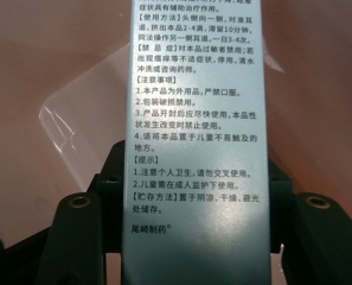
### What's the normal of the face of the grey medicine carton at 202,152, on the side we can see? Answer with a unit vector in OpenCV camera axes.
x=0.06, y=-0.15, z=-0.99

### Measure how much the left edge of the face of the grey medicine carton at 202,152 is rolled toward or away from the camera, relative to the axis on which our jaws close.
Away from the camera by 1°.

